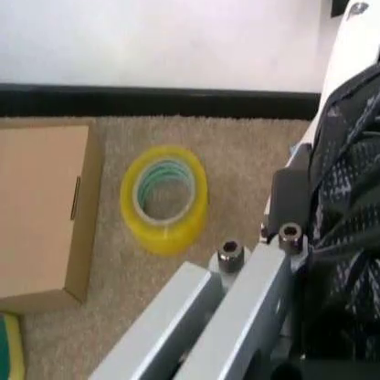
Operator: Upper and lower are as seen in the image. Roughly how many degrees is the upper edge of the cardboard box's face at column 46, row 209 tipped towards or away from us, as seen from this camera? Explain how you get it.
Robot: Normal (right, down, forward): x=-0.06, y=-0.52, z=-0.85
Result: 32 degrees away
